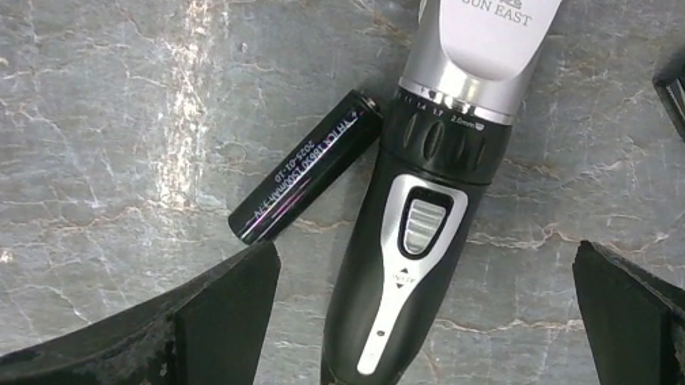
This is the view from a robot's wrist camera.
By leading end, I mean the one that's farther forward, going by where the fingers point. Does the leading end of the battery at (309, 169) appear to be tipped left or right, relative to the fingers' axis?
right

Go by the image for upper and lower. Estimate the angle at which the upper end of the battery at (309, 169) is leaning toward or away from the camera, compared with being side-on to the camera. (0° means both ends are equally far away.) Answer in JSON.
{"direction": "toward", "degrees": 14}

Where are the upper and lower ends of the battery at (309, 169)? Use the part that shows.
(374, 101) and (241, 240)

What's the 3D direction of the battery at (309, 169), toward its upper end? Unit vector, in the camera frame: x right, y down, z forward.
x=0.67, y=-0.71, z=-0.22

